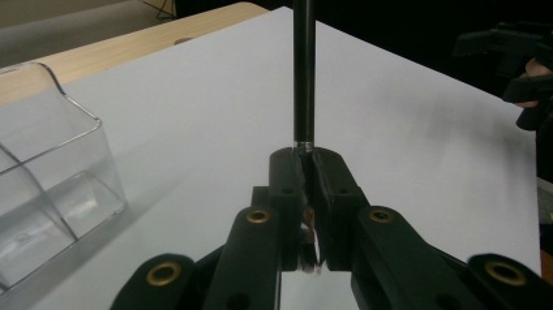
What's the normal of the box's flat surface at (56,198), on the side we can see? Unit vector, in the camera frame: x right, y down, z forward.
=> (0.82, 0.50, -0.26)
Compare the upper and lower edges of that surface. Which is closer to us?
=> the upper edge
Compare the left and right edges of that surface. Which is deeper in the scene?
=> the right edge
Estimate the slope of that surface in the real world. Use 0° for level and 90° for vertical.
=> 89°
